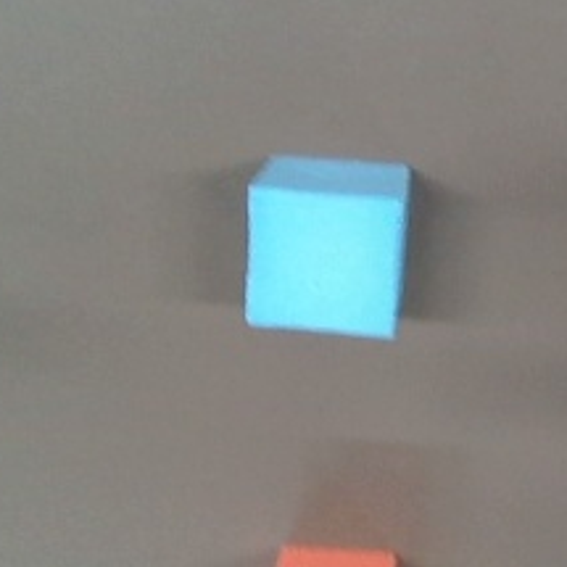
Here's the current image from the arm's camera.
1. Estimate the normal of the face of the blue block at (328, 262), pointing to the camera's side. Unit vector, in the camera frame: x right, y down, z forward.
(-0.17, 0.29, -0.94)
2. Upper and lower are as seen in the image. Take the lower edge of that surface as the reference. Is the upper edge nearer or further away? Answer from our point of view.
nearer
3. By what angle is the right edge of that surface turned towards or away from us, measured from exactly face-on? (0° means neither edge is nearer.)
towards by 8°
